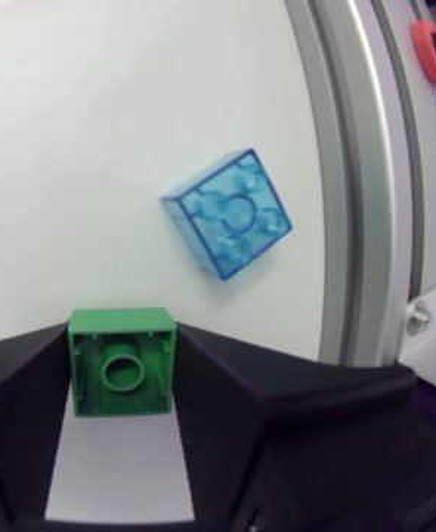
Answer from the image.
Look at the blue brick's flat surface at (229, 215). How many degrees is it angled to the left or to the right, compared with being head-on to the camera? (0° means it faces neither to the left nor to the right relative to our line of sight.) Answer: right by 23 degrees
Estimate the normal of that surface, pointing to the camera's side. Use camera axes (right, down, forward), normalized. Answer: x=0.35, y=0.16, z=-0.92
